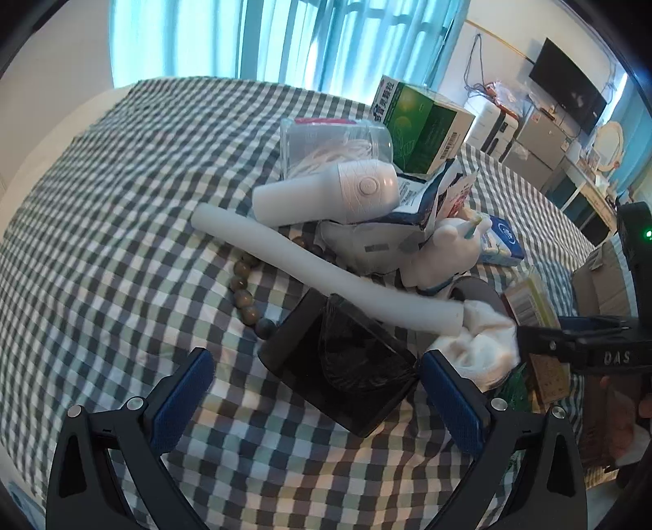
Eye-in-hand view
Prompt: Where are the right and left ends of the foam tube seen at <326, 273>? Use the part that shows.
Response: <457, 338> and <194, 211>

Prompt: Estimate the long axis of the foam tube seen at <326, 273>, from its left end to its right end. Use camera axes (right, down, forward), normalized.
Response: [0.88, 0.41, -0.24]

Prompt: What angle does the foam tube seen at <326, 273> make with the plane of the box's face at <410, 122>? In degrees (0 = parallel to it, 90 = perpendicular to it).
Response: 37°

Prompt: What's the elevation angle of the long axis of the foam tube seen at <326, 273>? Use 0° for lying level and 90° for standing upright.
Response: 8°

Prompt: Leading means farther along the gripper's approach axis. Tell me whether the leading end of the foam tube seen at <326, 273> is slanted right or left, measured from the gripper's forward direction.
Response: left

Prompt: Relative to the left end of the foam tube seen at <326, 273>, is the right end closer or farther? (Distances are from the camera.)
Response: closer

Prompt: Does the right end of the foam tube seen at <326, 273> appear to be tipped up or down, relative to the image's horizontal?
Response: down

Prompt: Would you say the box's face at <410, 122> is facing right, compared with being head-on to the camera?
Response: no

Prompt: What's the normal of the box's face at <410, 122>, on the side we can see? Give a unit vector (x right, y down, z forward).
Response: [-0.90, 0.21, -0.39]

